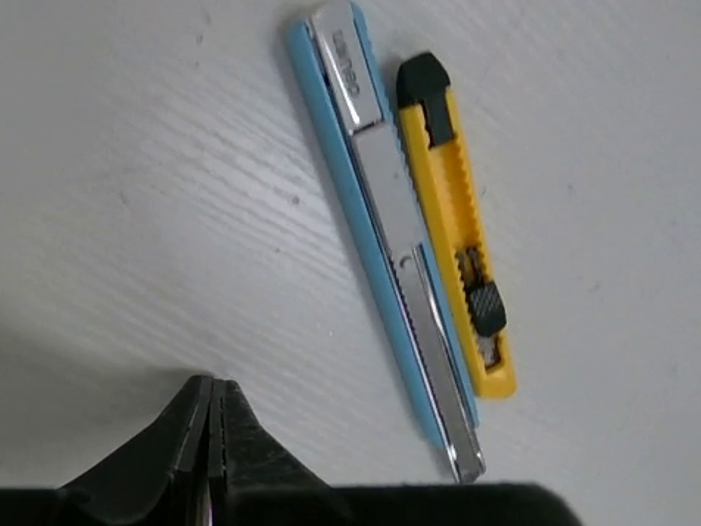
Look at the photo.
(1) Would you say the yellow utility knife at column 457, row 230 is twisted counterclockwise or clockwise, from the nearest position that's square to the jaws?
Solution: counterclockwise
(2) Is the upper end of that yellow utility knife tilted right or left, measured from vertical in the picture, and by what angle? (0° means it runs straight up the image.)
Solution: 14° left
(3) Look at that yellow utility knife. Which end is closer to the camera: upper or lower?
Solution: the upper end
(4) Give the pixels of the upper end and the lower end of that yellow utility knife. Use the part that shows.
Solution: column 412, row 57 and column 498, row 398
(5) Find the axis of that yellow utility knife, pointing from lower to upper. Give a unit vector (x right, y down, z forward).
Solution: x=-0.30, y=-0.90, z=-0.32
